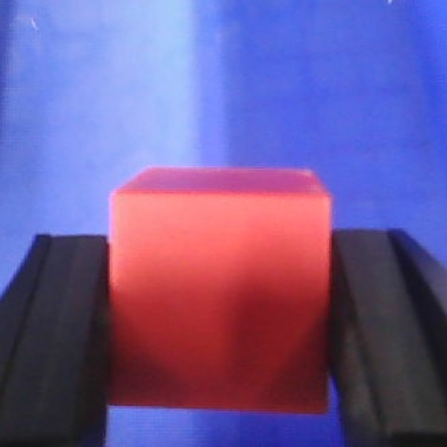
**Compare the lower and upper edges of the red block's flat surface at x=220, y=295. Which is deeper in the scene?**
Lower.

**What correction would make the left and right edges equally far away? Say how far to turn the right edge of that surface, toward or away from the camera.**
Turn it toward the camera by 1°.

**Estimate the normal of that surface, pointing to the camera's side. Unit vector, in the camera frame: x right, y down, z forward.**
[0.02, 0.27, -0.96]

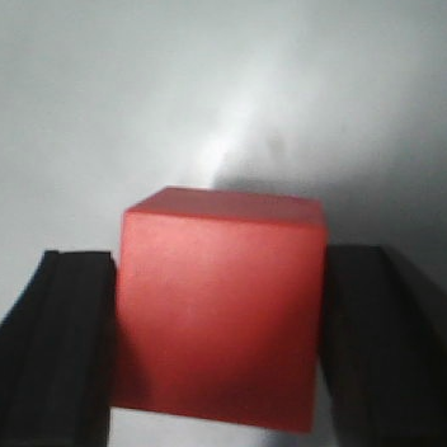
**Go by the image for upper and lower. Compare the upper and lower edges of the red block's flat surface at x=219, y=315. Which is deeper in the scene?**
Lower.

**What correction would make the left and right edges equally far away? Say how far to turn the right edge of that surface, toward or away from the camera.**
Turn it away from the camera by 6°.

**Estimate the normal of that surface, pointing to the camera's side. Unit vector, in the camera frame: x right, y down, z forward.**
[-0.10, 0.16, -0.98]

